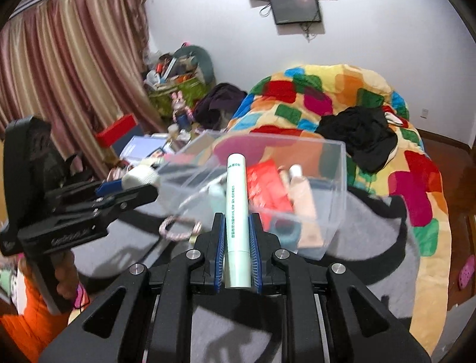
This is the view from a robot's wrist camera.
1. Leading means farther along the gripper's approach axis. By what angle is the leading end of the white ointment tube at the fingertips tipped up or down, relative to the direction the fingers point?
Up by 31°.
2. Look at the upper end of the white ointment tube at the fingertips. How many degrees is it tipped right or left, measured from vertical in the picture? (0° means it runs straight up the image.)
Left by 2°.
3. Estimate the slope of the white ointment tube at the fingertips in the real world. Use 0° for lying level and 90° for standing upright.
10°.
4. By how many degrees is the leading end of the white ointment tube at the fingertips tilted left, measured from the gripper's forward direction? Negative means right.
1
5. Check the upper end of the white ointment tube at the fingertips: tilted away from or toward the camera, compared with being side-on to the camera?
Away.
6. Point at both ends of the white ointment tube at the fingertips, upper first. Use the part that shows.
(235, 153) and (239, 288)
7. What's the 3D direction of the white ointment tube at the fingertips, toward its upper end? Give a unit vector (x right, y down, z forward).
[-0.03, -0.75, 0.67]
